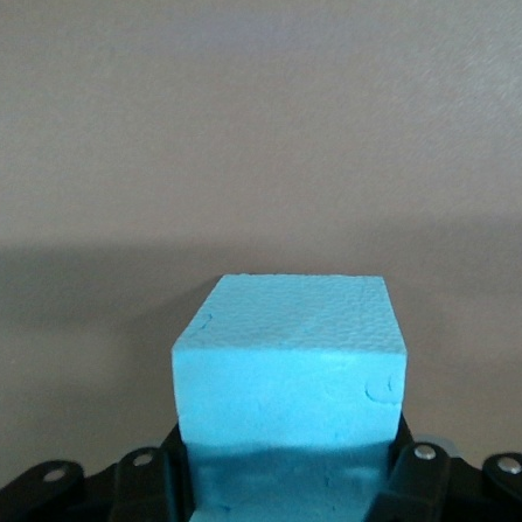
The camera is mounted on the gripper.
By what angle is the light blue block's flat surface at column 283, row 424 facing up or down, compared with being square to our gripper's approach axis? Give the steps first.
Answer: Normal (right, down, forward): [-0.14, 0.31, -0.94]
Fingers: [0.13, -0.15, 0.98]
Result: Down by 9 degrees.
